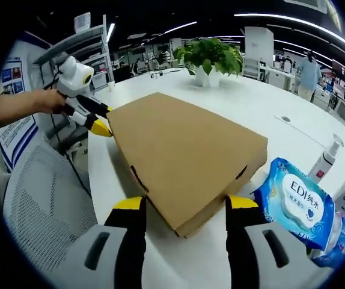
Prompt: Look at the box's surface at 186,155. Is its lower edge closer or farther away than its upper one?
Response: Closer

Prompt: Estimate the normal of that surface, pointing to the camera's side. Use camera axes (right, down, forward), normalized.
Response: [-0.15, -0.75, -0.64]

